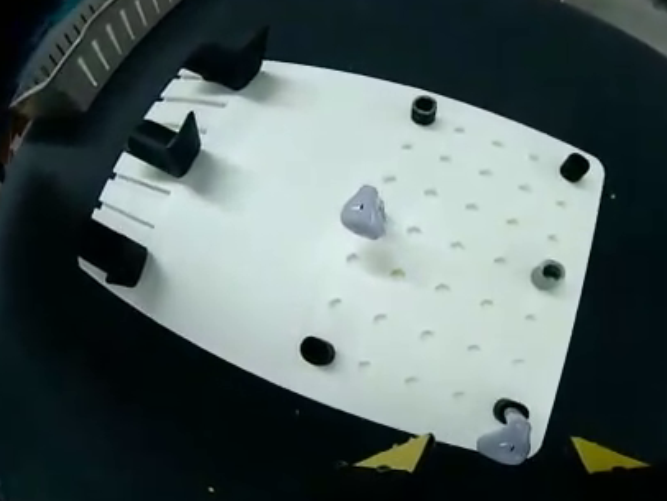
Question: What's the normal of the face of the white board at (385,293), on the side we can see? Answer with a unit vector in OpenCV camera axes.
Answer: [-0.21, -0.31, -0.93]

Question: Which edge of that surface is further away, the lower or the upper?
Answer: Upper

